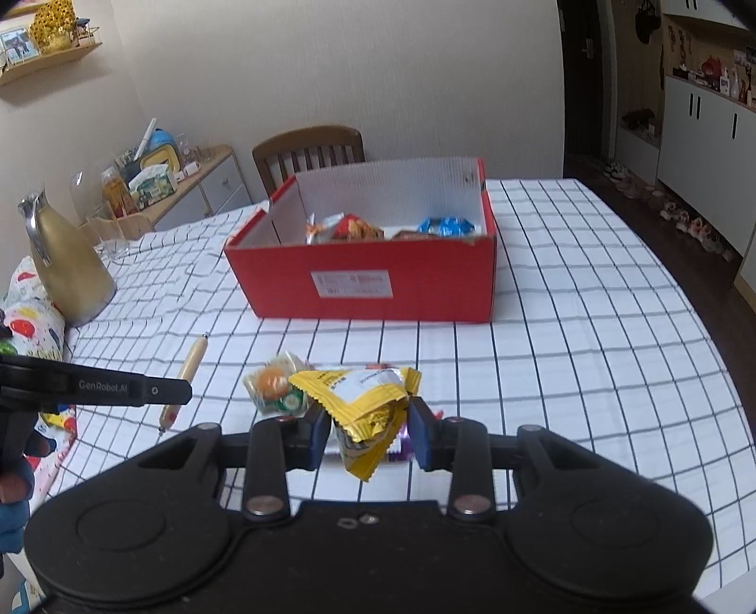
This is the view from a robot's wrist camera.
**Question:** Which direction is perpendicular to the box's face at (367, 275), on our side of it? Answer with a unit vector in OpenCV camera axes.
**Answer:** x=-0.18, y=0.73, z=-0.66

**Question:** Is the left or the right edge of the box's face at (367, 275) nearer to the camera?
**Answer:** the right edge

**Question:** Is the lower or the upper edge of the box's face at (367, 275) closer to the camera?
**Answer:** the upper edge

